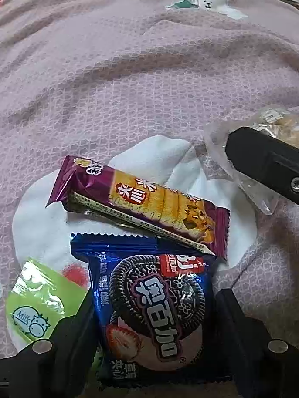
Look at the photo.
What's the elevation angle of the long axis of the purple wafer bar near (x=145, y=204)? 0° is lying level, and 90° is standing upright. 9 degrees
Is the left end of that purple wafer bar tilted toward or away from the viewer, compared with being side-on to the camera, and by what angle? toward the viewer by 5 degrees
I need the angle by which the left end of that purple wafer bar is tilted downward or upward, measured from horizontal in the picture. upward by 19 degrees
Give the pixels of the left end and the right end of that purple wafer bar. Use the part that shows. (x=57, y=174) and (x=234, y=236)
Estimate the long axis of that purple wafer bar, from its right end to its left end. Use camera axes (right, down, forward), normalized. (-0.94, -0.34, -0.08)
